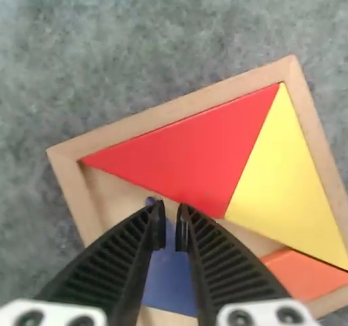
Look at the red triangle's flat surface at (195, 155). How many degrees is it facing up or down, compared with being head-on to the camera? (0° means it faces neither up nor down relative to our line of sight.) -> 0 degrees
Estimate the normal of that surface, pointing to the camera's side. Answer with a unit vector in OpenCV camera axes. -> (0.05, 0.02, -1.00)
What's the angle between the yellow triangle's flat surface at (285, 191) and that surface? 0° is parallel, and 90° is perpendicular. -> 1 degree
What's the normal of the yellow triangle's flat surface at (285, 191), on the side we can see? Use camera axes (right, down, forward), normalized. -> (0.06, 0.02, -1.00)
